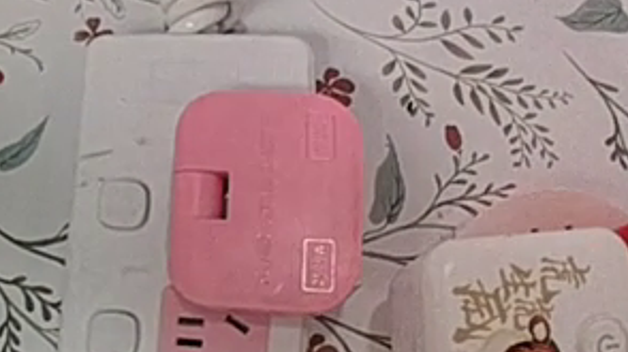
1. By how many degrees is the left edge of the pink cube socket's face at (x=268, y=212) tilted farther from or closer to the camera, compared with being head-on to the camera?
3° farther
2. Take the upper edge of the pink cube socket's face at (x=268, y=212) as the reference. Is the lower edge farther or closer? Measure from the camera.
closer
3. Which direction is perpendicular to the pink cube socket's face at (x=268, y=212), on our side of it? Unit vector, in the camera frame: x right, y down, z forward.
(0.00, -0.28, -0.96)
